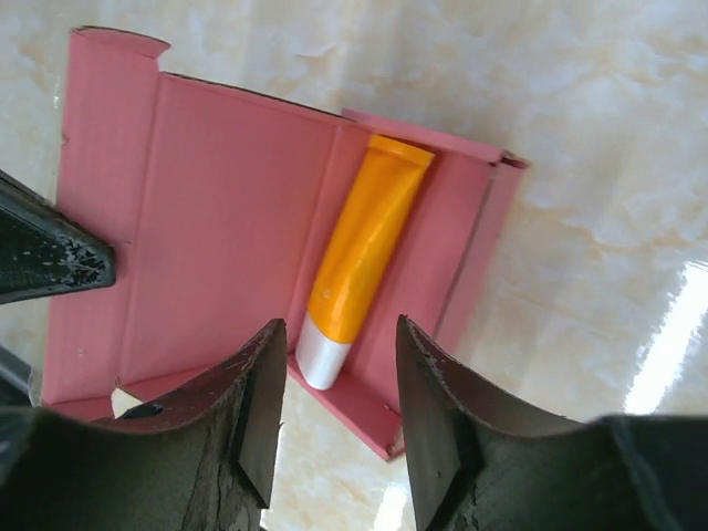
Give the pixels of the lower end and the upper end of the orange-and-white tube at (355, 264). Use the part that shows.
(307, 386) and (403, 142)
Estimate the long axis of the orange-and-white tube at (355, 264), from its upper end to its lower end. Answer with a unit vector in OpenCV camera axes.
(-0.36, 0.91, 0.19)
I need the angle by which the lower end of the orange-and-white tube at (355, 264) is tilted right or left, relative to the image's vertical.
left by 21°
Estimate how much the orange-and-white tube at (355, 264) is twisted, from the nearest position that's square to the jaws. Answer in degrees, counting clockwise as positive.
25
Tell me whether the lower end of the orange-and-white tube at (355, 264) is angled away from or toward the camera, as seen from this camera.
away from the camera
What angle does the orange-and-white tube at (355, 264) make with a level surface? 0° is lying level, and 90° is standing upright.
4°
